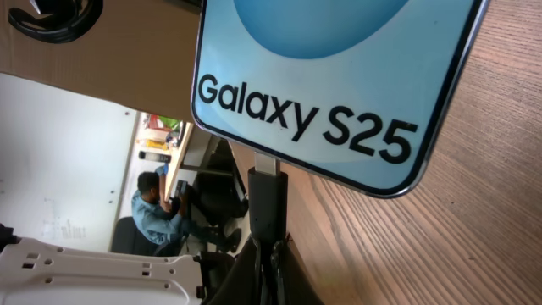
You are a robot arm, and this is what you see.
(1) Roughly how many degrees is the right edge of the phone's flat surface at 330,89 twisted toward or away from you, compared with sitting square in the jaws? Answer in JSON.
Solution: {"direction": "toward", "degrees": 33}
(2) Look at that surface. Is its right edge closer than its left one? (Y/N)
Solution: Y
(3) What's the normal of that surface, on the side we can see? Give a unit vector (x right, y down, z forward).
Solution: [-0.54, 0.09, -0.84]
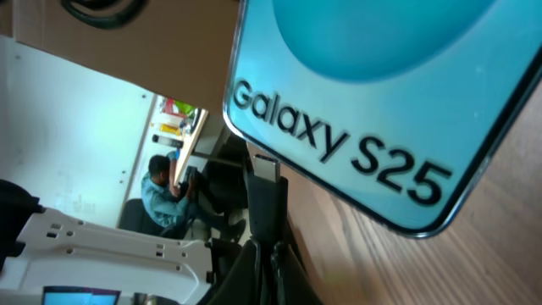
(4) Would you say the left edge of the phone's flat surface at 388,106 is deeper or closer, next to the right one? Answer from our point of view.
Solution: deeper
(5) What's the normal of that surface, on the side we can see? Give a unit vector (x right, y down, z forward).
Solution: [-0.63, 0.07, -0.78]
